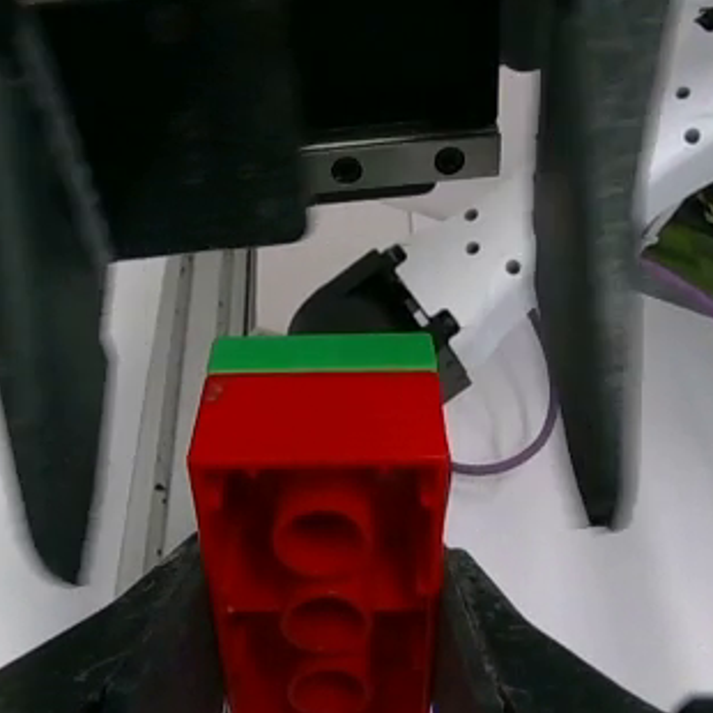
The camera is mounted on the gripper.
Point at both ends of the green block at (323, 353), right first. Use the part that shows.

(435, 351) and (209, 356)

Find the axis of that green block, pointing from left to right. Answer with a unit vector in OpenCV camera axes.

(1.00, -0.02, 0.04)

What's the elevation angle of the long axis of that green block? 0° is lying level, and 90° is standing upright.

23°

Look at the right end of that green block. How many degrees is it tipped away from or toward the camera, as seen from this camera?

0°

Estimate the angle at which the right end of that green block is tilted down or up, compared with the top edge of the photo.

up by 1°

